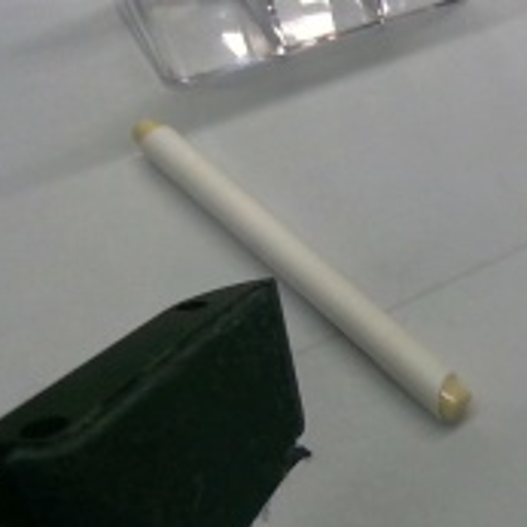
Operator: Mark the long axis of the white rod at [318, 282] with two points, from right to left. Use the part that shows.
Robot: [465, 412] and [138, 124]
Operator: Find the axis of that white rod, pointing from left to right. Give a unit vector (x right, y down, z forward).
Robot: x=0.56, y=0.55, z=-0.62
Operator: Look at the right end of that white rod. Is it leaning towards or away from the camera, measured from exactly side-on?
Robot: towards
